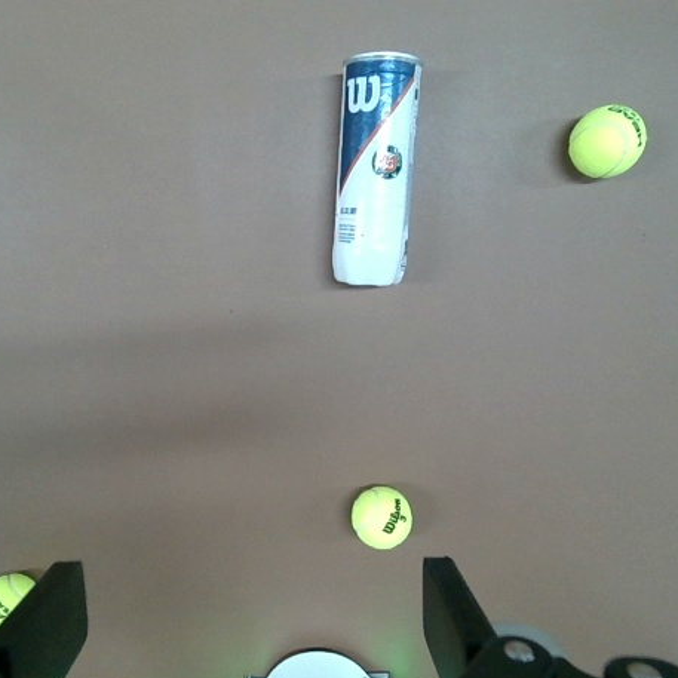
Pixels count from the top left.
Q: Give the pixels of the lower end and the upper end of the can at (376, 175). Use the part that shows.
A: (366, 286) and (388, 52)
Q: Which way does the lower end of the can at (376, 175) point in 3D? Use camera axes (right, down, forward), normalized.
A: [-0.08, 0.98, 0.19]
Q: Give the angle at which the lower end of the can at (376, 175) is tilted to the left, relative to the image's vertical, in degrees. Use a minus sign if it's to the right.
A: 5
